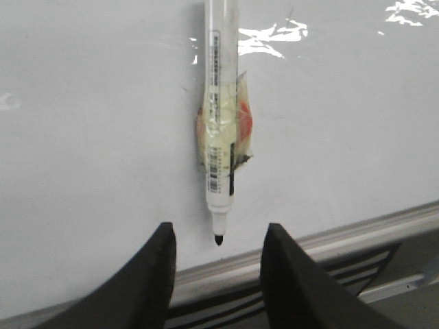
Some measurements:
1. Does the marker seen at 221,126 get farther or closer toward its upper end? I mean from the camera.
closer
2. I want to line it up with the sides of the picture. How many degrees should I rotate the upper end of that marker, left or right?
turn it left by 1 degree
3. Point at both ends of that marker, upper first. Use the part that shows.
224,0 and 218,245
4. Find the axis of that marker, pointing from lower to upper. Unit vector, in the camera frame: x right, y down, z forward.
(0.02, -0.96, -0.28)
